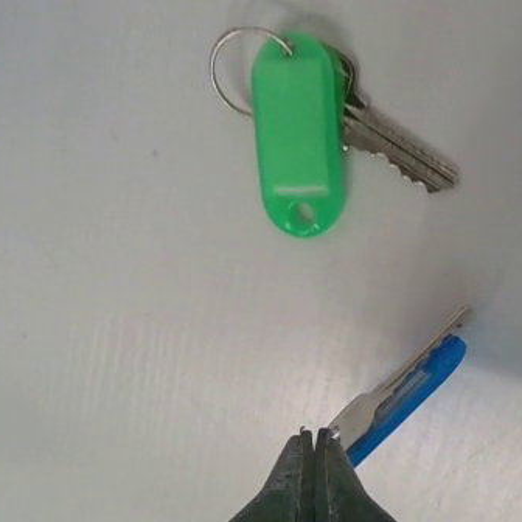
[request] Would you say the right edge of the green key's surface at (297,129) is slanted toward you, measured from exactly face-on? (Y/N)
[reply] Y
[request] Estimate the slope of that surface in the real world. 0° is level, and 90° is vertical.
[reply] 5°
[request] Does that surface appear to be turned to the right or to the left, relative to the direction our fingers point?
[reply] left
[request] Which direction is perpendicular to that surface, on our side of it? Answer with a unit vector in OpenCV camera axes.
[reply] x=-0.45, y=0.23, z=-0.86
